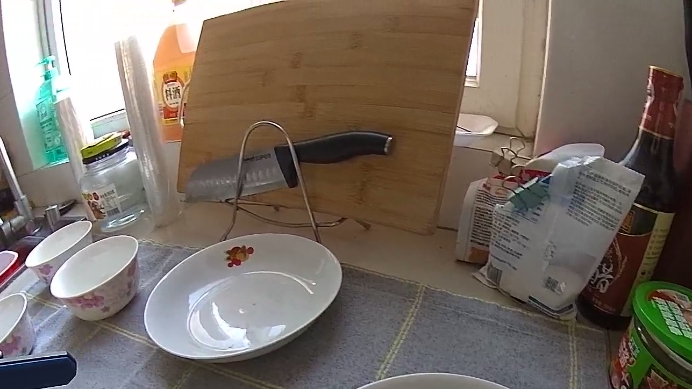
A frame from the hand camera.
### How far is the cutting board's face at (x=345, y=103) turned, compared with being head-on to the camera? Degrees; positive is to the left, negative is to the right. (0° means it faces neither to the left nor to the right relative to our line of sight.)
30

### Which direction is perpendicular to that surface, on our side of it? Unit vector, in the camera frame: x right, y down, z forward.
[-0.49, -0.02, -0.87]

